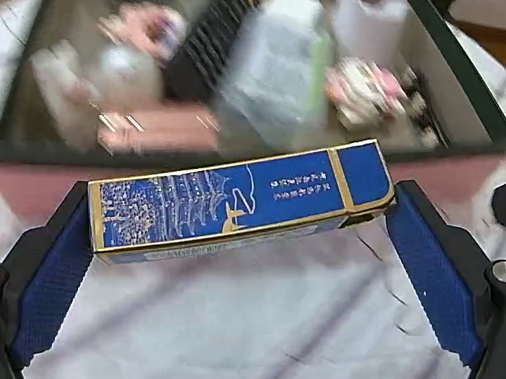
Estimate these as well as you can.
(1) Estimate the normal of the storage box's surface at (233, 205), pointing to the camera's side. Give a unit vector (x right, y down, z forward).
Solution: x=0.10, y=-0.36, z=-0.93
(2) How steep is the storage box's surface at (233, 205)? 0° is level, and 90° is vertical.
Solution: 11 degrees.
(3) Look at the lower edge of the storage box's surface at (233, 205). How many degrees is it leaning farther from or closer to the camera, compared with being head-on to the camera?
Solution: Closer to the camera by 19 degrees.
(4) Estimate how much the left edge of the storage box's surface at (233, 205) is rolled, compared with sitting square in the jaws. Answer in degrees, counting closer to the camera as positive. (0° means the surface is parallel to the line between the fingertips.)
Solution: 4
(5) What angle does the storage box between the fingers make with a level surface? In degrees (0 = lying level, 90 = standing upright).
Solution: 8 degrees.
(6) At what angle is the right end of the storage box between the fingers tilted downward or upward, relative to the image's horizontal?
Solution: Upward by 9 degrees.
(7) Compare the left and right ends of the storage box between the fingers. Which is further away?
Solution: The right end.
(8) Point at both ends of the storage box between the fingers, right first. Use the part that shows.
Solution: (390, 175) and (89, 225)
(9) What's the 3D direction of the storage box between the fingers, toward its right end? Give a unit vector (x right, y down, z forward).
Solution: x=0.97, y=-0.16, z=0.17
